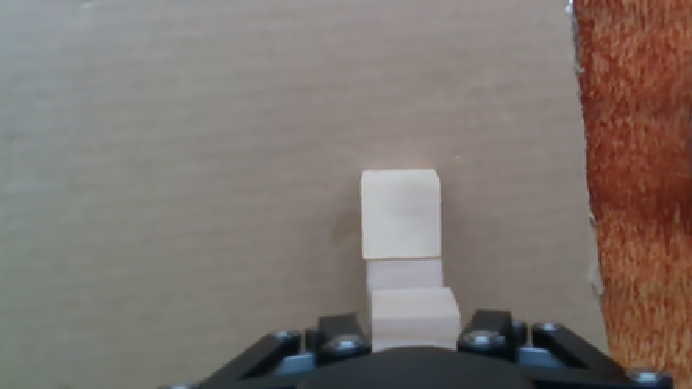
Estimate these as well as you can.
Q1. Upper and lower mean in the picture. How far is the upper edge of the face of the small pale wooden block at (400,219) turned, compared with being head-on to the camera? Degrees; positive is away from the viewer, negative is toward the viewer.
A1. -9

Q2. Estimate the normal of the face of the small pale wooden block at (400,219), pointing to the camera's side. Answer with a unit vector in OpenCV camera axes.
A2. x=-0.02, y=0.13, z=-0.99

